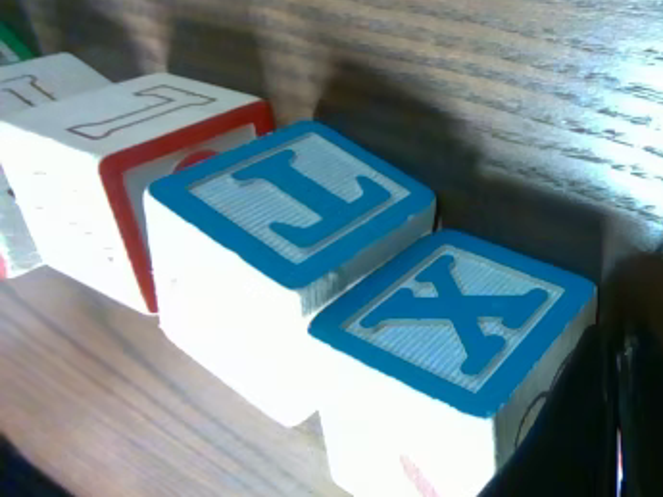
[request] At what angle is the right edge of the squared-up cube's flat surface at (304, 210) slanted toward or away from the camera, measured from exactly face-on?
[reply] toward the camera by 6 degrees
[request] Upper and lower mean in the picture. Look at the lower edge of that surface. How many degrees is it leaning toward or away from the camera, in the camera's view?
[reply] toward the camera by 46 degrees
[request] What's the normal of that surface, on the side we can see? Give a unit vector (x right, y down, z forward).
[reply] x=-0.06, y=-0.67, z=-0.74
